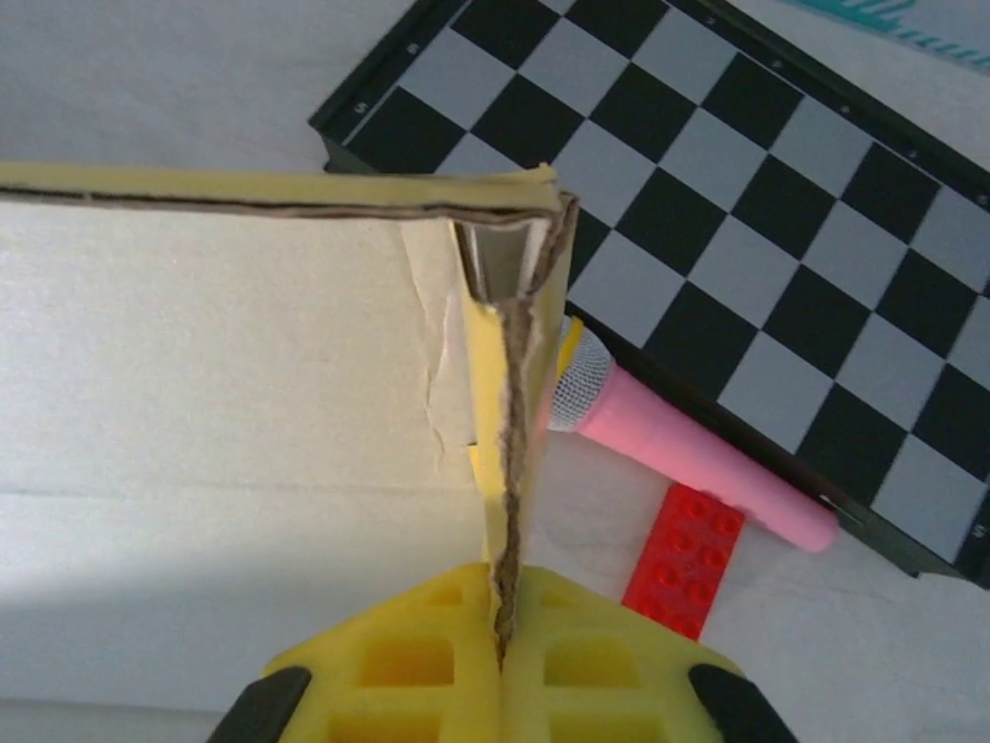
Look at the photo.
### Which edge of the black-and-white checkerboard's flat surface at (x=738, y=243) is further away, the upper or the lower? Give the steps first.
Normal (right, down, forward): [0.10, -0.20, -0.97]
Result: upper

